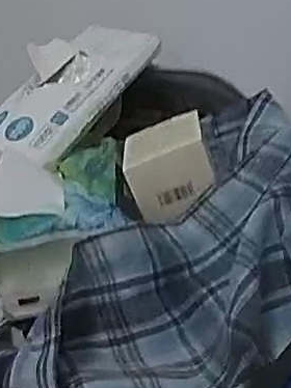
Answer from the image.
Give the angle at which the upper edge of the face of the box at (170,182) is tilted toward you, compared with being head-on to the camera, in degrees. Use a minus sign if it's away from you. 14
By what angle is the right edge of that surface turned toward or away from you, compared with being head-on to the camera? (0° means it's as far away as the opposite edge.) 1 degree toward
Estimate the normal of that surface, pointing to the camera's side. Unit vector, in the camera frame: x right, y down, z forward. x=-0.06, y=0.26, z=-0.96
